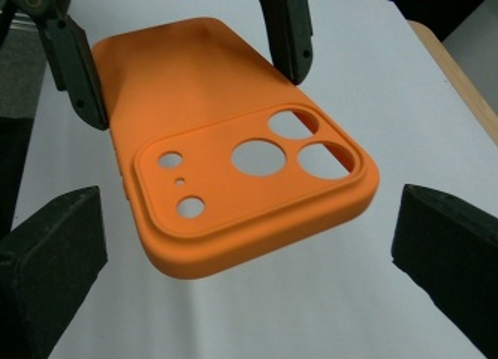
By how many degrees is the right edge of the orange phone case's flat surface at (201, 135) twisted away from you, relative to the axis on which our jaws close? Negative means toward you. -3
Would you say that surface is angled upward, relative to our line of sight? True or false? True.
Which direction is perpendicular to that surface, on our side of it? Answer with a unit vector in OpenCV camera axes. x=0.01, y=-0.69, z=-0.72
